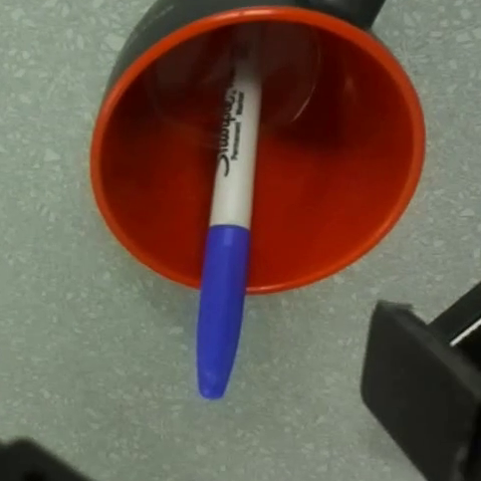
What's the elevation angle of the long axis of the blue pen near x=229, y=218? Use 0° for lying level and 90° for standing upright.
52°
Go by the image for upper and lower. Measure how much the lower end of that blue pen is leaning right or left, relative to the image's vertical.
5° left
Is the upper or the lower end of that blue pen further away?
Upper
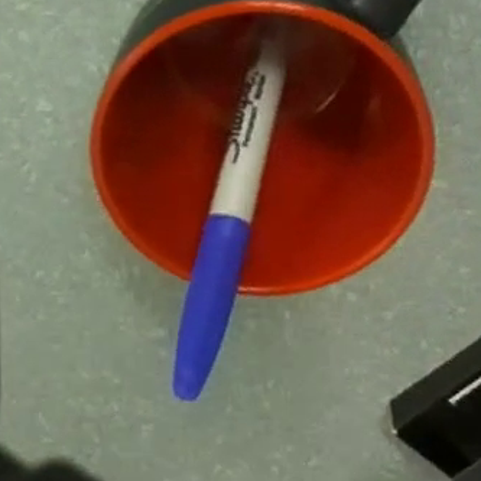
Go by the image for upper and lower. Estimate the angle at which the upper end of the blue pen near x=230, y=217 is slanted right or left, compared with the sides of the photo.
14° right
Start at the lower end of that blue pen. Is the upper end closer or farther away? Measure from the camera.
Farther away
